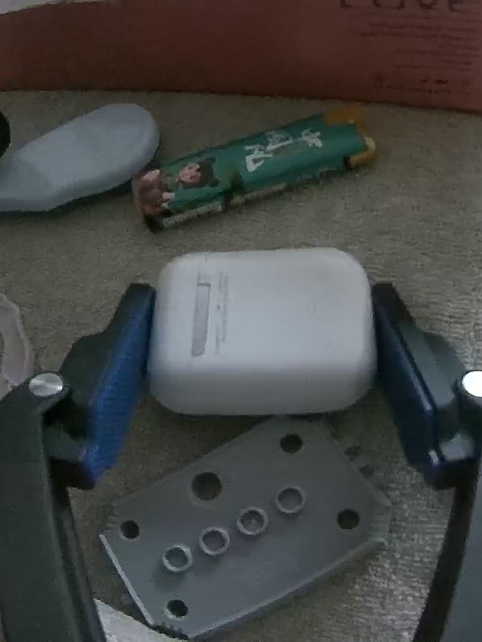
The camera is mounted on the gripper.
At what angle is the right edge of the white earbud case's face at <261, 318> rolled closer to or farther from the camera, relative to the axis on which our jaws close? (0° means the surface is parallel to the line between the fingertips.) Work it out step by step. Normal (right, down, forward): [-0.09, -0.38, -0.92]
Line between the fingertips: [1.00, 0.01, -0.03]
Result: closer to the camera by 4 degrees
